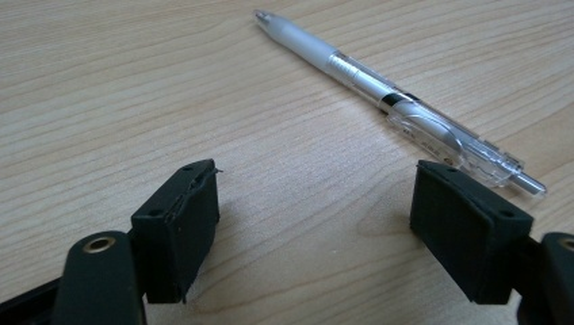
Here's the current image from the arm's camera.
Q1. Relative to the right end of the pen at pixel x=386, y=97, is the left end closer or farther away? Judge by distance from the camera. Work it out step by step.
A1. Ends: left x=255, y=11; right x=539, y=199
Axis, right to left (right, down, forward): (-0.71, -0.62, 0.33)
Result: farther away

